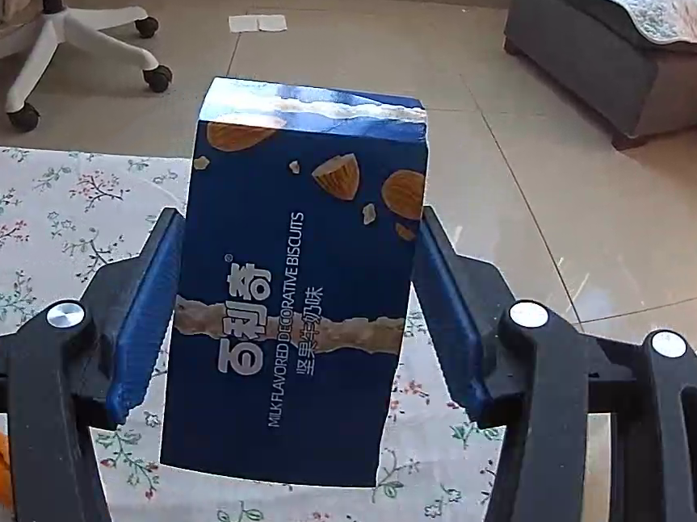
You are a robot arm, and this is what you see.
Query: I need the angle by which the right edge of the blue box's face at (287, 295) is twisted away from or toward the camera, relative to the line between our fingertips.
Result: 1° toward
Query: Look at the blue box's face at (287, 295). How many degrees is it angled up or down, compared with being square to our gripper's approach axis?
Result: 25° up
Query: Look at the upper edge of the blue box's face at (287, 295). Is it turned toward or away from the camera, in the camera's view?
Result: toward
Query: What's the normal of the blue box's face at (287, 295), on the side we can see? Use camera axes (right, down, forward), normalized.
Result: x=0.08, y=0.15, z=-0.99
